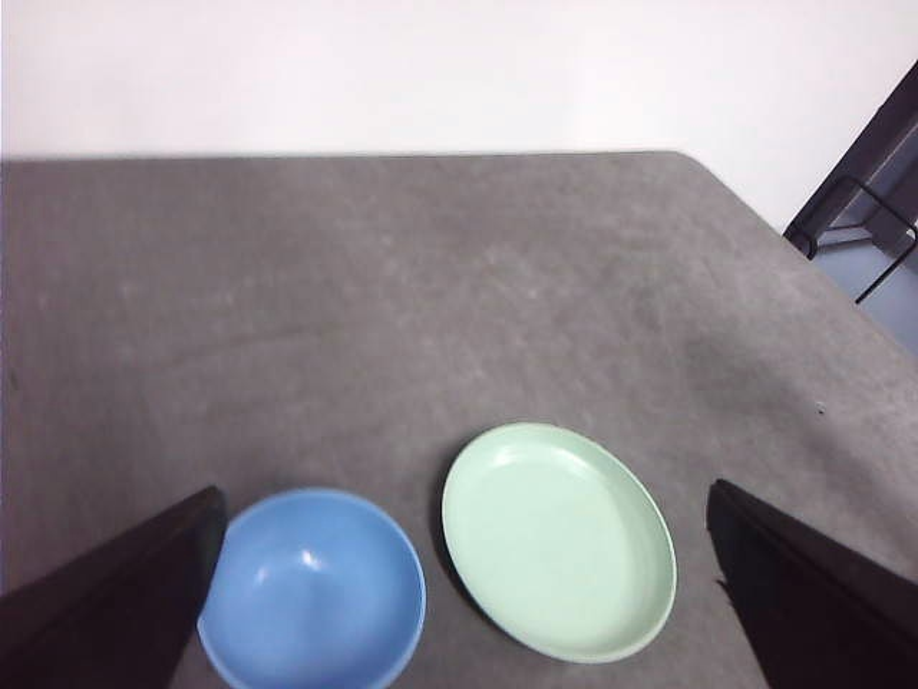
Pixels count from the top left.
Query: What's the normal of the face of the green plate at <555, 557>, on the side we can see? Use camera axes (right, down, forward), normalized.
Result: (0.29, -0.66, -0.69)
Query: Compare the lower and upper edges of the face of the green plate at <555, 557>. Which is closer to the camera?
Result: the lower edge
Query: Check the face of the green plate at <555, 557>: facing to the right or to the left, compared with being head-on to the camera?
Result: to the right
